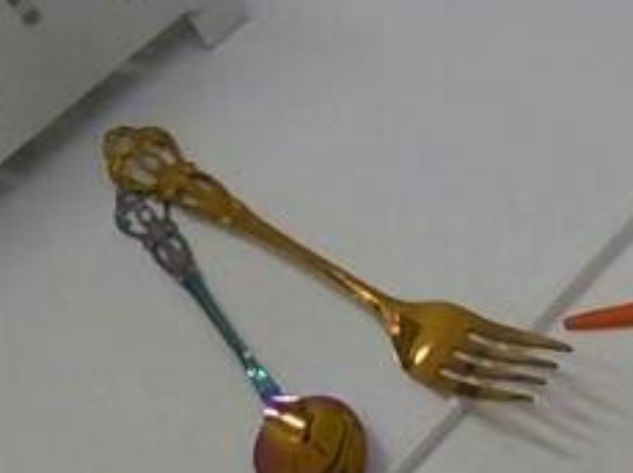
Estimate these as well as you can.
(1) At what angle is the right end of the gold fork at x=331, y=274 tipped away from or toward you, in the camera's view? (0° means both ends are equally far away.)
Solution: Toward by 36°.
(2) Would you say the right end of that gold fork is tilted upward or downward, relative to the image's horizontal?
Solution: Down.
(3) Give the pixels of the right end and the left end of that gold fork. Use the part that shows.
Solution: x=537, y=401 and x=106, y=137
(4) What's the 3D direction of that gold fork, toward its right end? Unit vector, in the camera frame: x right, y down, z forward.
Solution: x=0.70, y=0.40, z=-0.59
